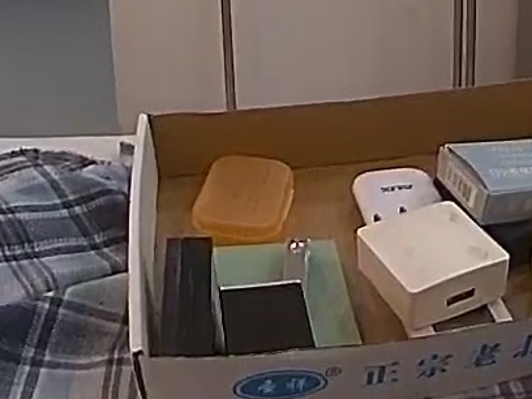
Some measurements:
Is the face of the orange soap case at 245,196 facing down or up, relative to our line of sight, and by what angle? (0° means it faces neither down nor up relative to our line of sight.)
52° up
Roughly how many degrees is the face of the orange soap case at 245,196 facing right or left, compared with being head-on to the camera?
1° right
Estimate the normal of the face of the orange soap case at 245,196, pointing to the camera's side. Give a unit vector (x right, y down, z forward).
(0.03, -0.79, -0.61)
